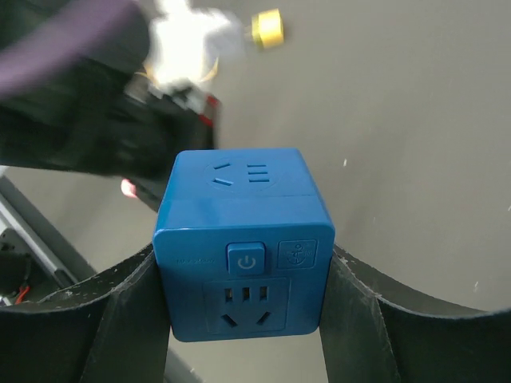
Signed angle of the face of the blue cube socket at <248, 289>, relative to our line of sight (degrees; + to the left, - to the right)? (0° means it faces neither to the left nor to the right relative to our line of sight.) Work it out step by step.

Normal (right, down, forward): [0.08, 0.47, -0.88]
Result: -5

